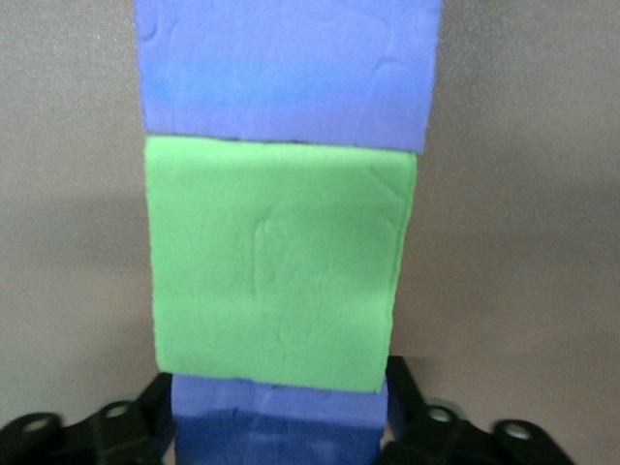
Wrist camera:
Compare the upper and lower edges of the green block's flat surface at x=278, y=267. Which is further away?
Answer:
The lower edge
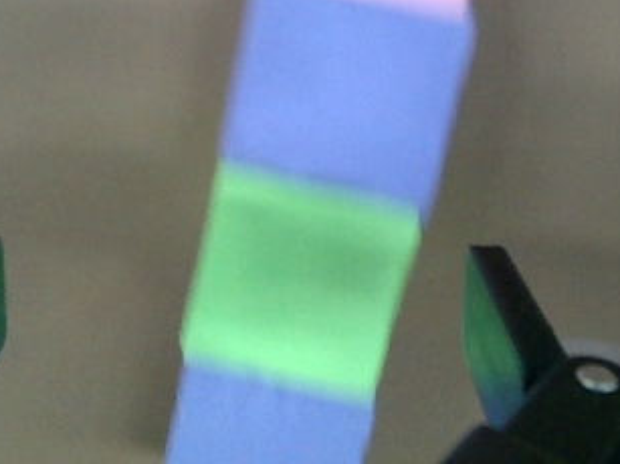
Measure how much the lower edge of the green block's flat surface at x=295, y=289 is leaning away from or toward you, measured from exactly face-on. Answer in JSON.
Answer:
{"direction": "away", "degrees": 30}
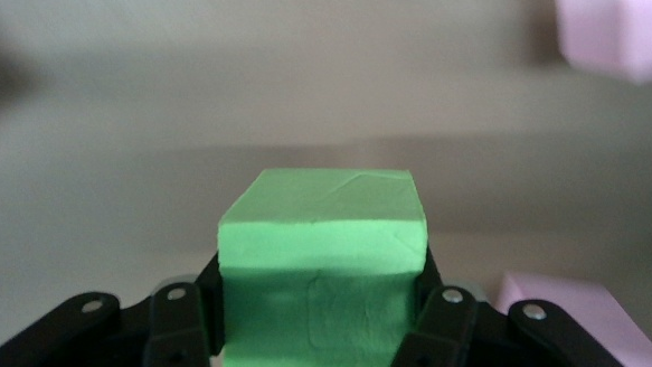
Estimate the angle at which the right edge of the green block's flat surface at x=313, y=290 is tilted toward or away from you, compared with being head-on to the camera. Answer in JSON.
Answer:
{"direction": "toward", "degrees": 6}
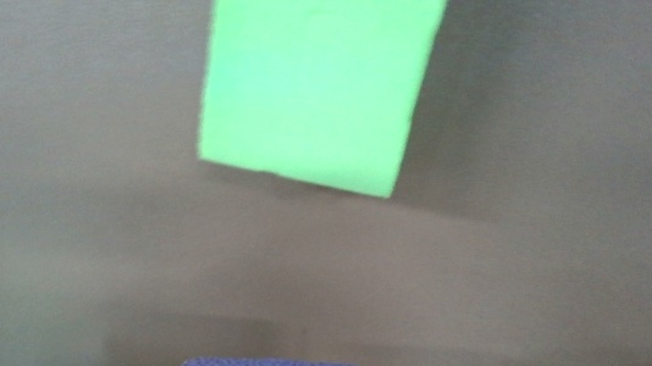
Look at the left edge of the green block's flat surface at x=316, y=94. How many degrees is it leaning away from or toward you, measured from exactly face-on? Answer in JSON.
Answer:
{"direction": "away", "degrees": 8}
